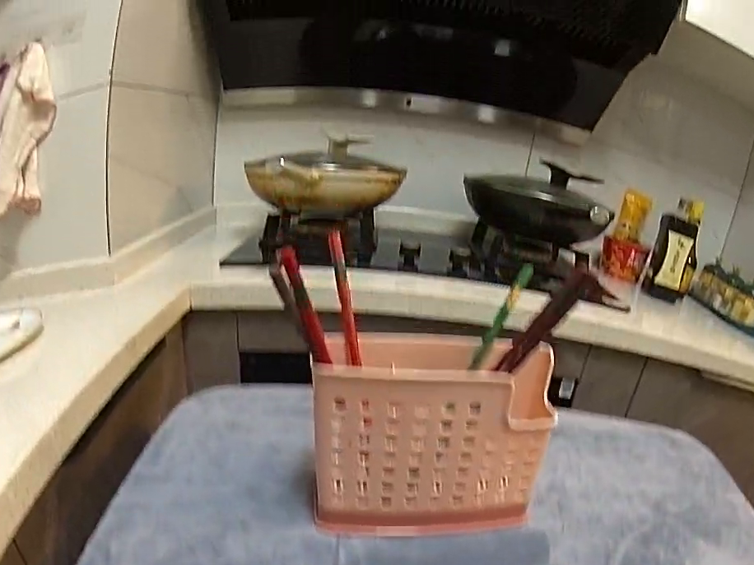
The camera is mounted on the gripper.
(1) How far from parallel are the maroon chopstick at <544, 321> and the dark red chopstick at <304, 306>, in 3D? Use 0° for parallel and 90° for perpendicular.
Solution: 38 degrees
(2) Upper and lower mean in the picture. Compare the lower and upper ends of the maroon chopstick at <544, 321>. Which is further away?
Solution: lower
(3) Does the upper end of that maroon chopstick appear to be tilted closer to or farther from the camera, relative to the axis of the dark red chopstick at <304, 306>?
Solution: farther
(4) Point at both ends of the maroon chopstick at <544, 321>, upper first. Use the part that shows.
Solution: <589, 270> and <500, 374>
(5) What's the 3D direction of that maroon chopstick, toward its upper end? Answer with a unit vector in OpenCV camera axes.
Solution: [0.45, -0.80, -0.40]
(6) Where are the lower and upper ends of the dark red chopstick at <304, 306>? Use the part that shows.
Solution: <325, 365> and <284, 246>
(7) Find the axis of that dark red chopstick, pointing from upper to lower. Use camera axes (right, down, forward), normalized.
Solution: [0.21, 0.87, 0.44]
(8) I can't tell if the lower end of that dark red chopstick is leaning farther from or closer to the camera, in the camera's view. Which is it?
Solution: farther
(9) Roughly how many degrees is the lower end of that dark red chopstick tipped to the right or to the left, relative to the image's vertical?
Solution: 19 degrees right
